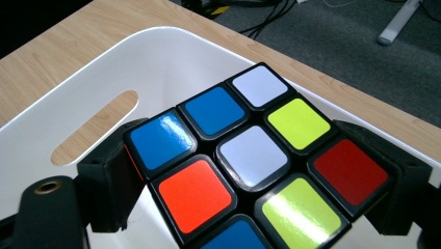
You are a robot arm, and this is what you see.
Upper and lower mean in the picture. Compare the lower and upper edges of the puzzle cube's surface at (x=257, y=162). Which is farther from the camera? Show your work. Normal (right, down, forward): [-0.01, -0.51, -0.86]
Result: upper
